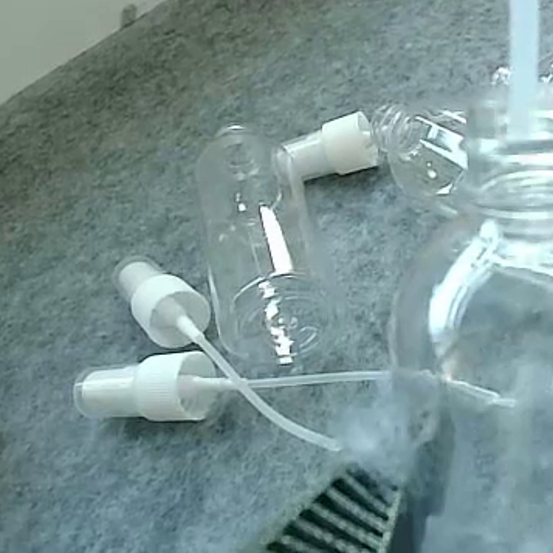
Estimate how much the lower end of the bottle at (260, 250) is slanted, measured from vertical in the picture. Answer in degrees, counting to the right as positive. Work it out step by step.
Ends: lower (284, 369); upper (235, 125)
Result: 12
